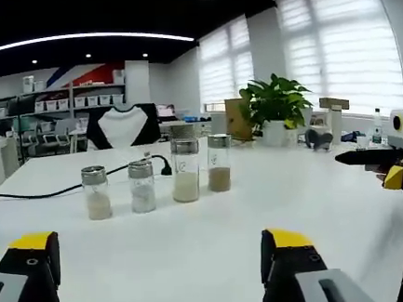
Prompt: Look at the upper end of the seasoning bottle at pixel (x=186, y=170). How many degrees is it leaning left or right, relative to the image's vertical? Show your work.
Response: Ends: upper (x=185, y=139); lower (x=187, y=201)
Result: left by 2°

